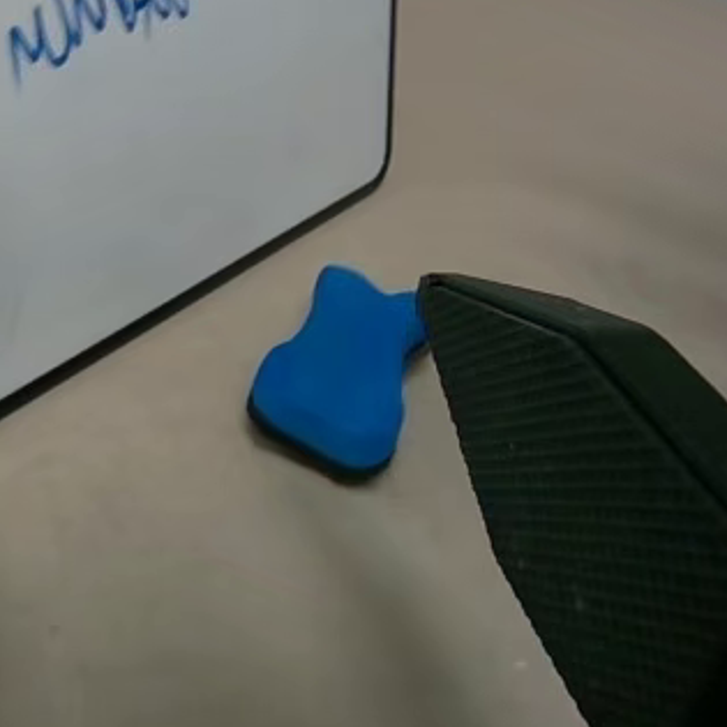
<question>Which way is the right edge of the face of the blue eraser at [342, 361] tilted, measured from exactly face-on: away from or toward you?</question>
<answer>Away.</answer>
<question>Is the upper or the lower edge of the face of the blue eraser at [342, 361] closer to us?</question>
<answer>Lower.</answer>
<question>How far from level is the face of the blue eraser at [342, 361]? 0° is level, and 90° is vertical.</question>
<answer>4°.</answer>
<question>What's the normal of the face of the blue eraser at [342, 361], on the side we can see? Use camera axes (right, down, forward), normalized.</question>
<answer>(0.19, -0.75, -0.63)</answer>
